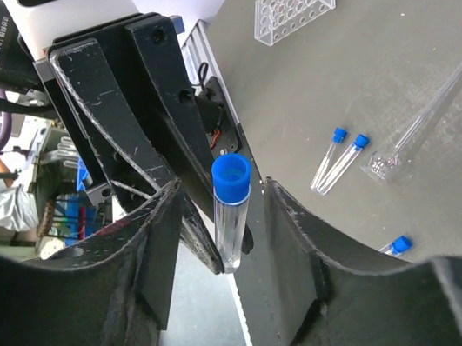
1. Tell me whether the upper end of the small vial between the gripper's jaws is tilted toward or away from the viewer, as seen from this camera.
Toward
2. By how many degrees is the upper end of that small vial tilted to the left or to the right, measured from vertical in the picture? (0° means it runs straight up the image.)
Right by 1 degree
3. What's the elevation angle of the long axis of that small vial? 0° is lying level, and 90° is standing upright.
34 degrees
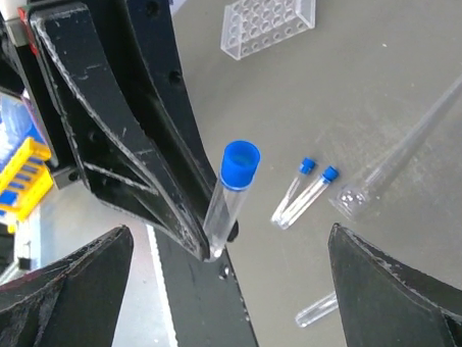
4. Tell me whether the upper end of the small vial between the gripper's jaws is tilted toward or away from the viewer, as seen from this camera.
Toward
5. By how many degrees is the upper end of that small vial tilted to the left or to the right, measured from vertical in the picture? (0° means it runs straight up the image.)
Right by 18 degrees
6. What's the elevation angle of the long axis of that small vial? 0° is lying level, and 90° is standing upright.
37 degrees
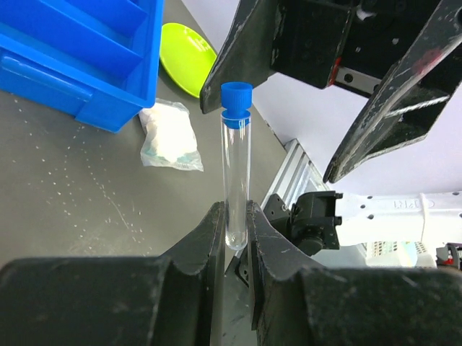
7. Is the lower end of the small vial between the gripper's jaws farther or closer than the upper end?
Farther
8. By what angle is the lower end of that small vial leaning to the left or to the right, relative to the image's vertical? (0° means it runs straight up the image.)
0 degrees
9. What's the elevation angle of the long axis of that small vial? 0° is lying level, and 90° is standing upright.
36 degrees
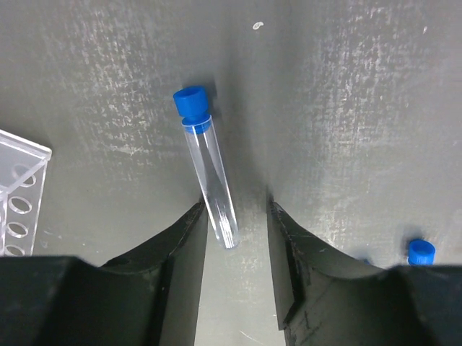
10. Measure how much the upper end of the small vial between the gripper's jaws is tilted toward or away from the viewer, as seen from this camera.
Toward by 36 degrees
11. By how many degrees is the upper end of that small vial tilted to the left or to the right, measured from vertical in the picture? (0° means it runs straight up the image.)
Left by 14 degrees
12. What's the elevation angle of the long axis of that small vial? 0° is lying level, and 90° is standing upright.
4 degrees
